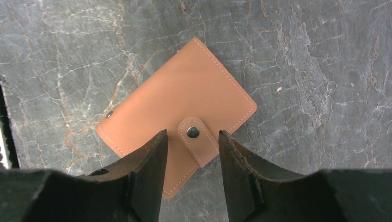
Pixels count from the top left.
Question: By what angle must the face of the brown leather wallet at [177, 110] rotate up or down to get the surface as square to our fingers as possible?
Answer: Turn it down by 45 deg.

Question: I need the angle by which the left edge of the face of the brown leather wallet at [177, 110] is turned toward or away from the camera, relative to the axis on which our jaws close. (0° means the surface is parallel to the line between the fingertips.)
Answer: Toward the camera by 5 deg.

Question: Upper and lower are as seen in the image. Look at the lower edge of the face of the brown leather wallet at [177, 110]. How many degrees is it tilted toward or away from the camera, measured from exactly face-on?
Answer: Away from the camera by 5 deg.

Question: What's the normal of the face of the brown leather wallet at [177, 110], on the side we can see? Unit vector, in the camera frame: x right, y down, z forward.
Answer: (0.09, 0.10, -0.99)

